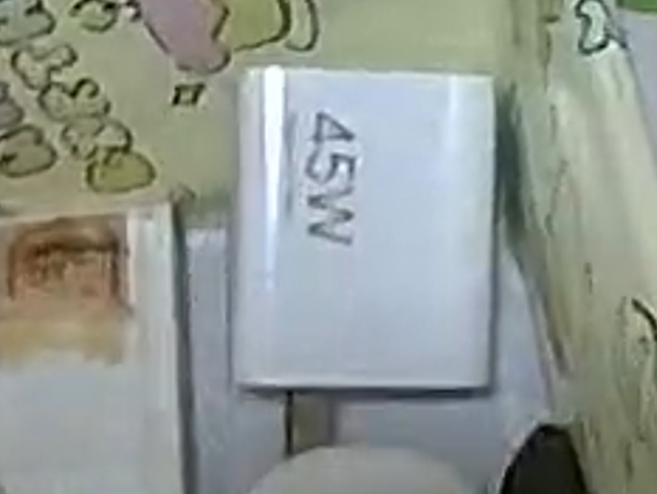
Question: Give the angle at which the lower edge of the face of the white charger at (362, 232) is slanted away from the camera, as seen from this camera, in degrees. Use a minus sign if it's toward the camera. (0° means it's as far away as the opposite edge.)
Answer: 0

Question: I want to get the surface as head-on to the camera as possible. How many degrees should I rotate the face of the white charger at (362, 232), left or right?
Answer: turn it left by 7 deg

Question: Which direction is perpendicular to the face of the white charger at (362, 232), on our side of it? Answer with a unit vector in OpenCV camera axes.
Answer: x=0.10, y=0.01, z=-1.00

